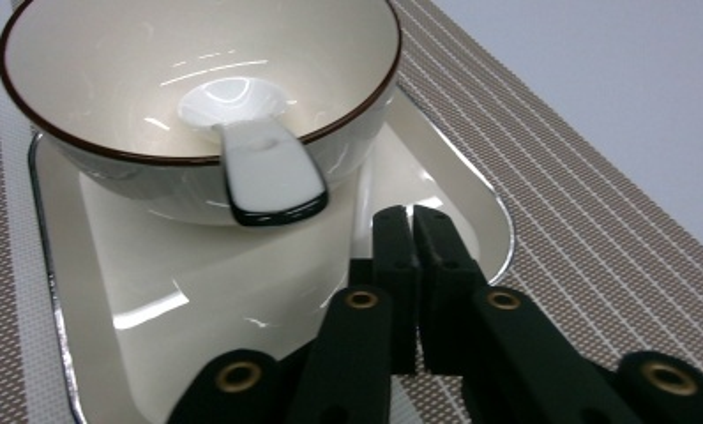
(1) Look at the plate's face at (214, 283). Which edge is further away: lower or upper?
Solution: Upper.
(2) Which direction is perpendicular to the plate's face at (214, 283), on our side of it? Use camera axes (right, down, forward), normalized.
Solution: x=0.05, y=-0.55, z=-0.84
